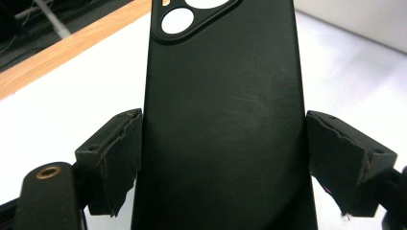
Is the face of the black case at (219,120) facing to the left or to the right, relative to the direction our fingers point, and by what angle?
2 degrees left

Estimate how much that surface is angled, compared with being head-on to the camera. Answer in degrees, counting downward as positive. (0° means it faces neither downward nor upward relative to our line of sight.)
-15

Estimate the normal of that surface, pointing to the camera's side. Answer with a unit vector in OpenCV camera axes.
(-0.03, -0.29, -0.96)

